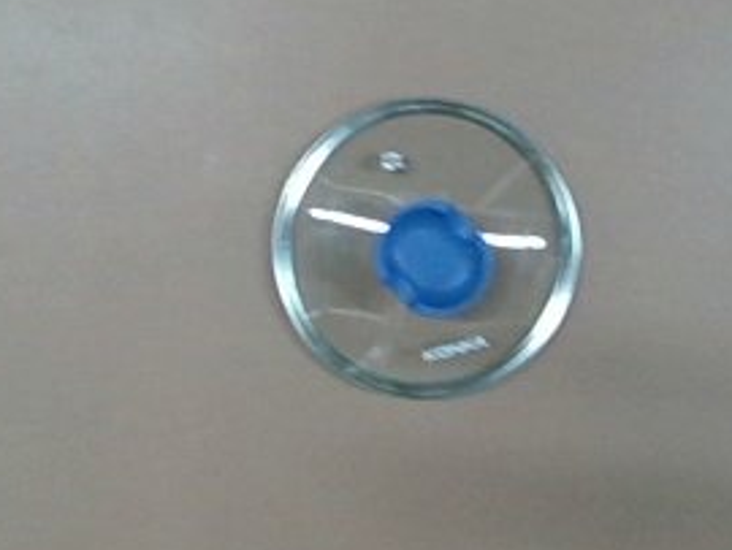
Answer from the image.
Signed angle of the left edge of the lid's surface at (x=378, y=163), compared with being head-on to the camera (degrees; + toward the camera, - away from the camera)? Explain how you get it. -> Normal (right, down, forward): x=0.04, y=0.10, z=-0.99
Result: 3
